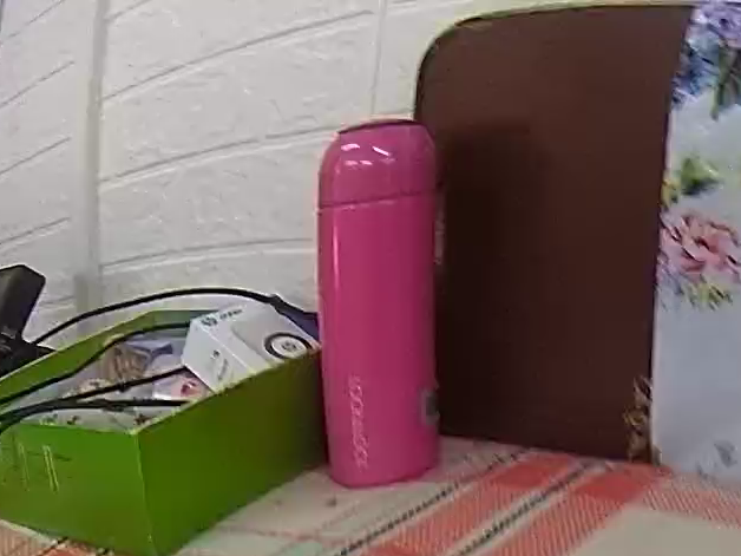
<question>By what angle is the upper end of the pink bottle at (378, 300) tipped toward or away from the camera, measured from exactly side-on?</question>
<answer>7° toward</answer>
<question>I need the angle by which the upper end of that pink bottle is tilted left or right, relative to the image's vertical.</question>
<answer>3° left</answer>
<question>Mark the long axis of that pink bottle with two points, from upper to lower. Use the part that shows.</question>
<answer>(376, 121) and (394, 481)</answer>
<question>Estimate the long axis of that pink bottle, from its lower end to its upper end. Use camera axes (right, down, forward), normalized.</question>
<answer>x=-0.11, y=-0.99, z=-0.08</answer>
